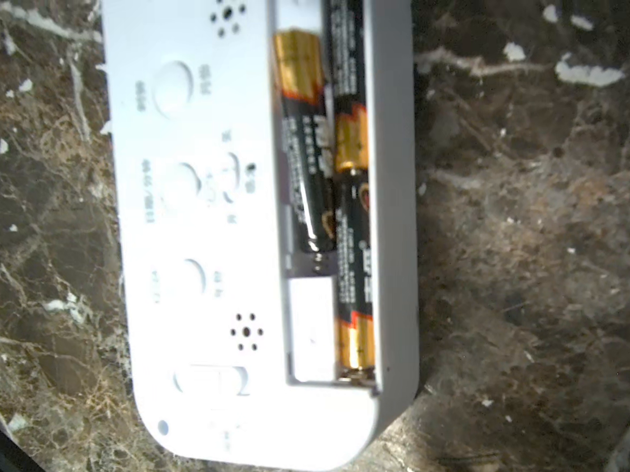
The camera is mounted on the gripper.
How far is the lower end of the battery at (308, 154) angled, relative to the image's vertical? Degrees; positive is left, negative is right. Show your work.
Ends: lower (319, 254); upper (295, 29)
Result: -6
